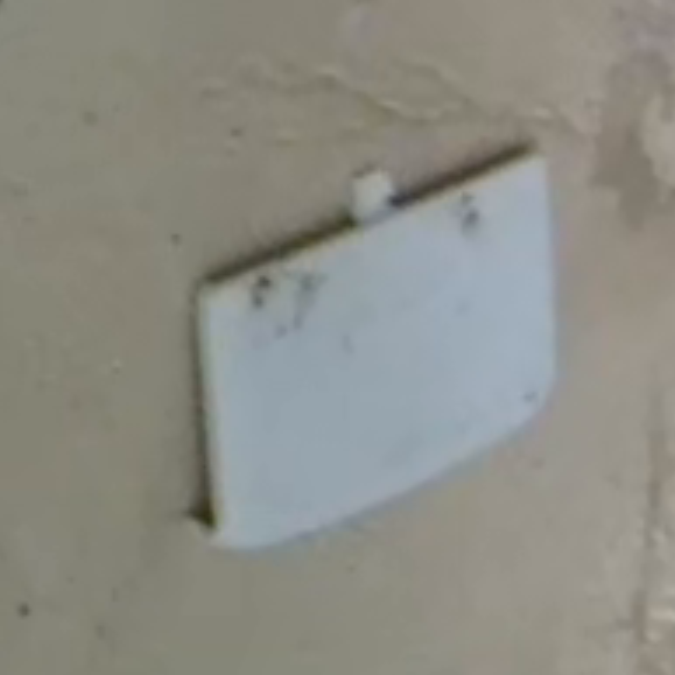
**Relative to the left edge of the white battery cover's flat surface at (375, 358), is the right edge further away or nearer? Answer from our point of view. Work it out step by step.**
Normal (right, down, forward): [0.69, 0.42, -0.59]
Result: Further away

